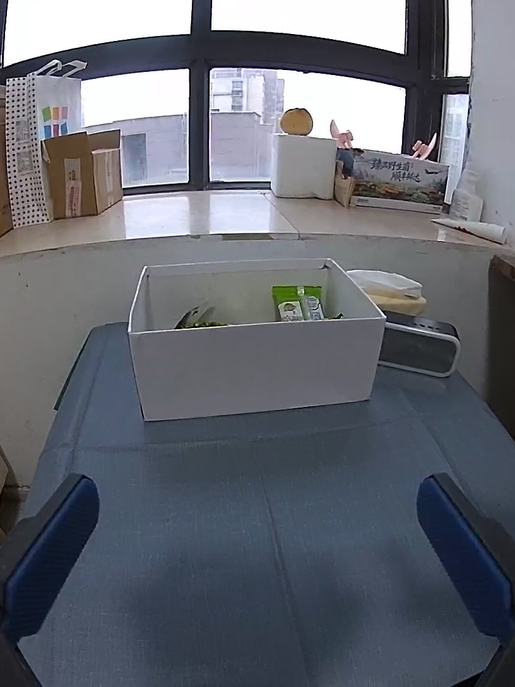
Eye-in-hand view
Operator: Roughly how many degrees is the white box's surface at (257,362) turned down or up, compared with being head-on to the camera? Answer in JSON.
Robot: {"direction": "down", "degrees": 35}
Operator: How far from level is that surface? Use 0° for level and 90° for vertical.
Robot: 89°
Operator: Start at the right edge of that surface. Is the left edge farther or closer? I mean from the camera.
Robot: Closer
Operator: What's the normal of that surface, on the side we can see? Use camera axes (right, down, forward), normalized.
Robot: [0.17, 0.53, -0.83]
